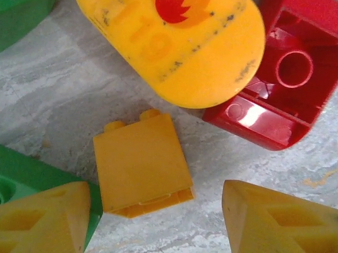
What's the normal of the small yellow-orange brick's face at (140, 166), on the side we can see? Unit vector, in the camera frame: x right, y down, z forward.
x=-0.16, y=-0.34, z=-0.93
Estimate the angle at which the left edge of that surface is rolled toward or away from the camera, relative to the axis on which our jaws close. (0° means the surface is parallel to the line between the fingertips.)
12° away
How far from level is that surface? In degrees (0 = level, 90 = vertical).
40°
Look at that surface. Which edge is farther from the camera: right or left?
Left
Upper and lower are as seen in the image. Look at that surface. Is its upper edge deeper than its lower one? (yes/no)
Yes
